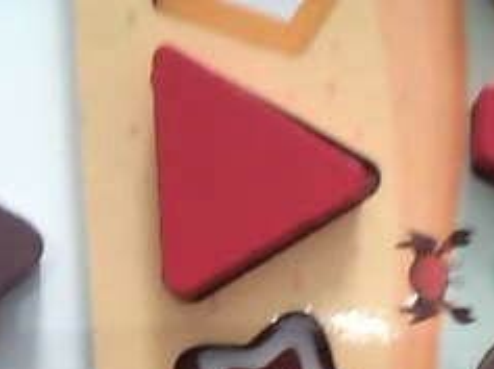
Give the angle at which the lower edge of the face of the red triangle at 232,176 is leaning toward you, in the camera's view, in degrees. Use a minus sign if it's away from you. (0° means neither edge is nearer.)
11
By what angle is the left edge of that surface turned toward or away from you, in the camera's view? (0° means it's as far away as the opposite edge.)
7° away from me
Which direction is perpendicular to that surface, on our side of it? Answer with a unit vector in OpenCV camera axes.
x=-0.10, y=-0.18, z=-0.98
